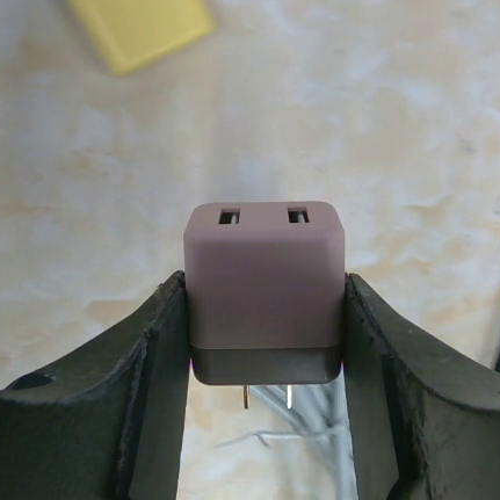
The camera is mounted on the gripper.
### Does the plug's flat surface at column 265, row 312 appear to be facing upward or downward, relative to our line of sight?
downward

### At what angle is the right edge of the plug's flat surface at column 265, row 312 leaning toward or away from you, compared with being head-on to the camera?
2° away from me

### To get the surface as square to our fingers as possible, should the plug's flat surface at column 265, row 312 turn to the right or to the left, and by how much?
turn it 3° to the left

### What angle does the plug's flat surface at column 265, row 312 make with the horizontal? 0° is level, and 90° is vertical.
17°

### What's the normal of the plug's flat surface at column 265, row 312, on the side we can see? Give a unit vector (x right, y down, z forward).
x=0.00, y=0.34, z=-0.94

